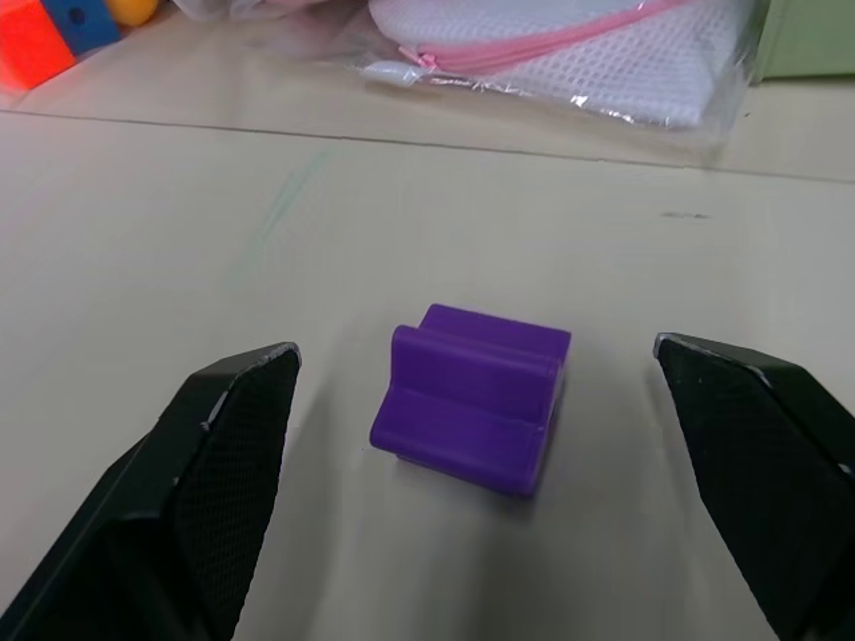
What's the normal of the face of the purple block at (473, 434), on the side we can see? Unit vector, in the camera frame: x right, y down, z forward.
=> [-0.12, -0.52, -0.84]
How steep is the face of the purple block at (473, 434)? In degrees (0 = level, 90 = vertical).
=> 9°
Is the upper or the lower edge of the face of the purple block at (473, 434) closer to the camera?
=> the lower edge
